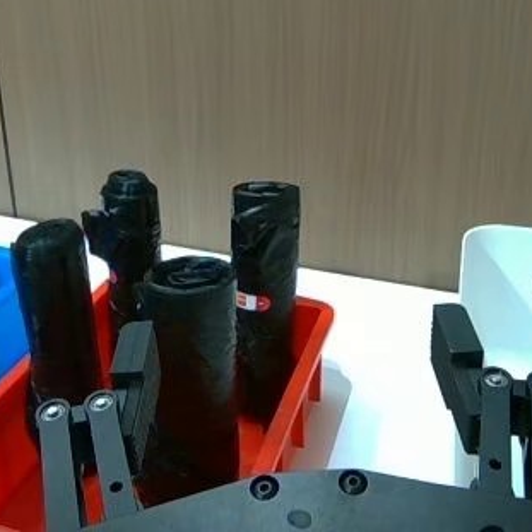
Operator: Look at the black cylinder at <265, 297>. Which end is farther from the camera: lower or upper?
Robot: lower
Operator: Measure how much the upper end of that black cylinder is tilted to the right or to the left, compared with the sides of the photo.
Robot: 2 degrees right
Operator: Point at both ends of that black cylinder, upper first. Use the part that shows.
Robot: <269, 181> and <262, 421>
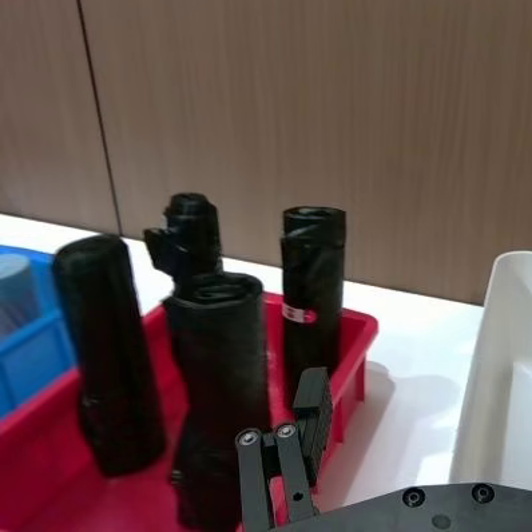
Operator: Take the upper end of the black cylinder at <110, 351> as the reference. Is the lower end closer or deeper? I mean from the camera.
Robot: deeper
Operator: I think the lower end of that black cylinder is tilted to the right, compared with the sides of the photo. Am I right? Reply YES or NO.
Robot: YES
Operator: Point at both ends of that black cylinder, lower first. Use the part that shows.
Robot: <135, 470> and <85, 238>
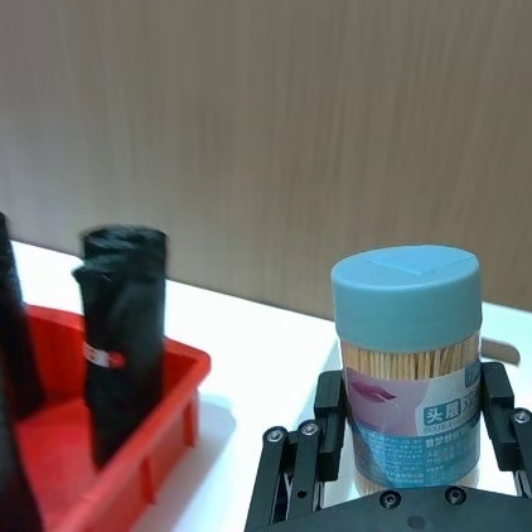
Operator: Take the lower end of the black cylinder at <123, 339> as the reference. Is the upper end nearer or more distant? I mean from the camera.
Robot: nearer
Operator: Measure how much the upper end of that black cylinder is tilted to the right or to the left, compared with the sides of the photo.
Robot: 1 degree right
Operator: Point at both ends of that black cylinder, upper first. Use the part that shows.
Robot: <125, 226> and <122, 462>
